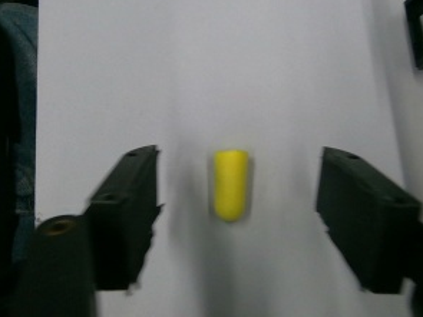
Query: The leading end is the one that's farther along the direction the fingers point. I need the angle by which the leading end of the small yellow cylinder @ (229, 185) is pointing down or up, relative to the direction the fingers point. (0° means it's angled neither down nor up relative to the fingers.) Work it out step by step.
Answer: Ends: upper (230, 149); lower (229, 221)
Axis, lower to upper (right, down, forward): x=0.00, y=-1.00, z=-0.06
Fingers: x=-0.02, y=-0.35, z=0.94
Result: 73 degrees up
